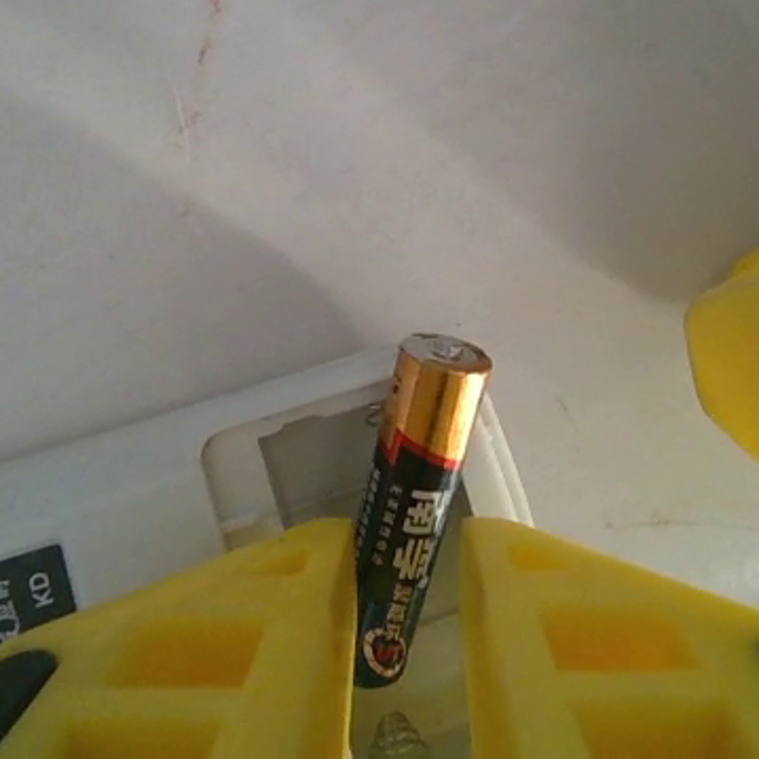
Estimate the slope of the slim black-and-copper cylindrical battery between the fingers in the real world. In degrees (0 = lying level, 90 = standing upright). 18 deg
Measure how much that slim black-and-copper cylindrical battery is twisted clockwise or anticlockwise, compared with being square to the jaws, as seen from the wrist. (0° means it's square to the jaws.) clockwise by 12 deg
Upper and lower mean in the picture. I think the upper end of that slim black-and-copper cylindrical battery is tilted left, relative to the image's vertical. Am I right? no
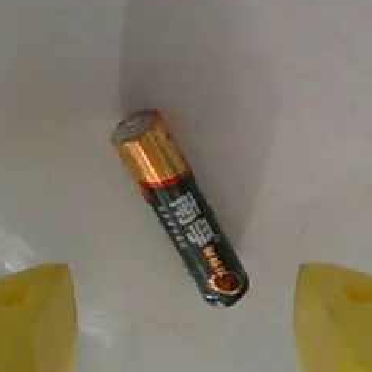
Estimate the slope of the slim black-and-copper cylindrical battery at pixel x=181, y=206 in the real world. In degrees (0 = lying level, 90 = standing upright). 1 deg
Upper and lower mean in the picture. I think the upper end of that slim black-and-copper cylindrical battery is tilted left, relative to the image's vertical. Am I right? yes
